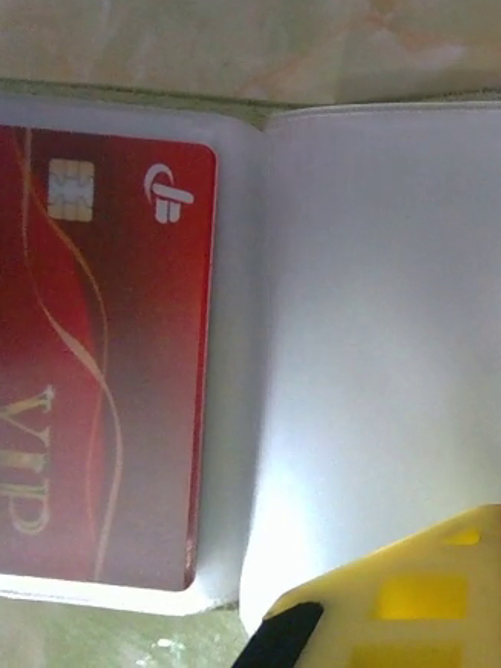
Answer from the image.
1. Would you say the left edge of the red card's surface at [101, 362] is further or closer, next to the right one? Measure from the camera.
further
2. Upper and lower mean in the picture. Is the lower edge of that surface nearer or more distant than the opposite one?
more distant
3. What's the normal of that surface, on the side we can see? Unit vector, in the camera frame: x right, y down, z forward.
[-0.46, 0.13, -0.88]
